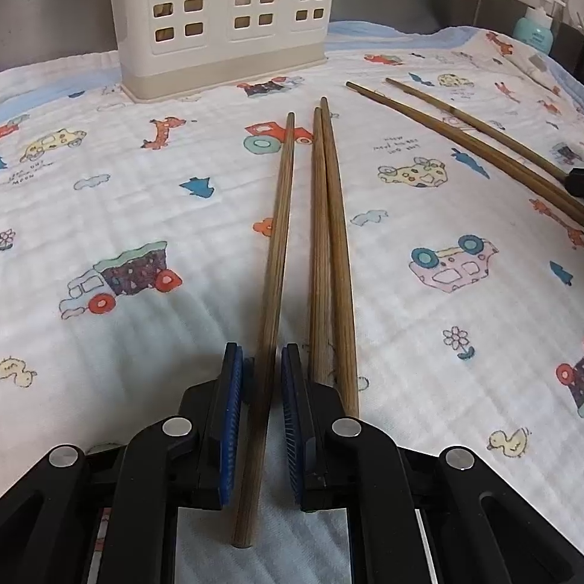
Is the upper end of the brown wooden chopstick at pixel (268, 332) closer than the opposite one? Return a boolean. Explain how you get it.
Ends: upper (291, 113); lower (242, 547)
Axis, lower to upper (right, down, forward): x=0.06, y=-0.82, z=0.57
Result: False
